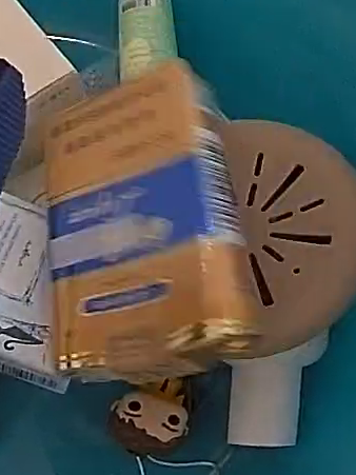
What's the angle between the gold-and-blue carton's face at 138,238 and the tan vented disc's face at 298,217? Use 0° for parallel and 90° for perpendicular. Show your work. Normal (right, down, forward): [-0.51, -0.33, -0.80]
Other normal: [-0.14, -0.31, -0.94]
Result: 23°
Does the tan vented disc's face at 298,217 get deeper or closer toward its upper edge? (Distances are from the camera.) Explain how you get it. Normal (right, down, forward): [-0.14, -0.31, -0.94]
Result: deeper
